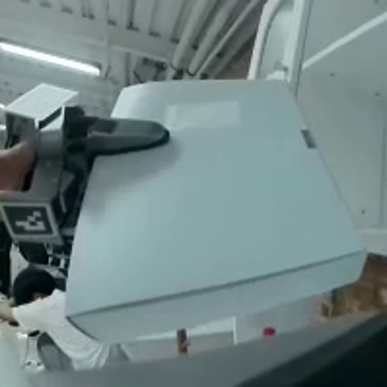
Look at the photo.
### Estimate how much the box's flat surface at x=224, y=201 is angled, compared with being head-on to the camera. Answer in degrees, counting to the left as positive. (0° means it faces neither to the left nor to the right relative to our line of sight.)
6

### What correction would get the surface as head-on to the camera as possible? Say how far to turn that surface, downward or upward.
turn it 40° down

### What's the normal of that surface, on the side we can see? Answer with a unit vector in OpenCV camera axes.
(-0.14, -0.66, -0.73)

